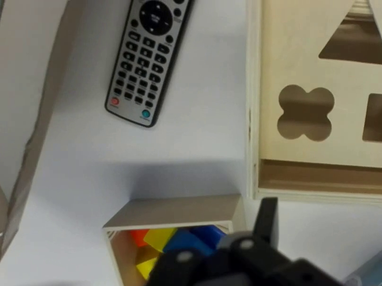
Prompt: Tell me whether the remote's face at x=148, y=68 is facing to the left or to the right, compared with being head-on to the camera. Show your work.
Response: Normal (right, down, forward): [-0.28, 0.29, -0.92]
Result: Left

